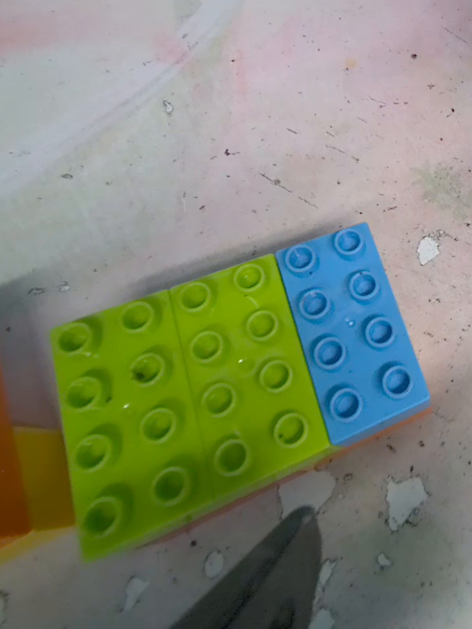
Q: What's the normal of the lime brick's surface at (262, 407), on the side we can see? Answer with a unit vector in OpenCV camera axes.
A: x=-0.36, y=-0.30, z=-0.88
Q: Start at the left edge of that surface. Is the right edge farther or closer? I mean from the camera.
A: closer
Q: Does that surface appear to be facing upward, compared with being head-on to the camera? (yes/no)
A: yes
